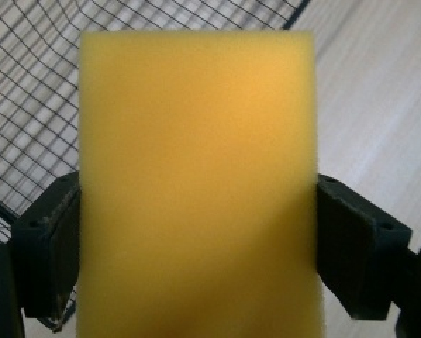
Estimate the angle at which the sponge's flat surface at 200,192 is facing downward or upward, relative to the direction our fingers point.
17° upward.
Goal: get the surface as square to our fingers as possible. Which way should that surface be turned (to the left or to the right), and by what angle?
0°.
